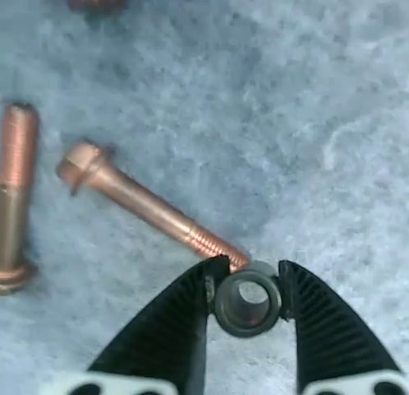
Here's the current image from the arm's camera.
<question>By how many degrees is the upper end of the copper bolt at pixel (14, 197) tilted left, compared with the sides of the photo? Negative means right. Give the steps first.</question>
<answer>Ends: upper (20, 103); lower (10, 293)
Result: -3</answer>
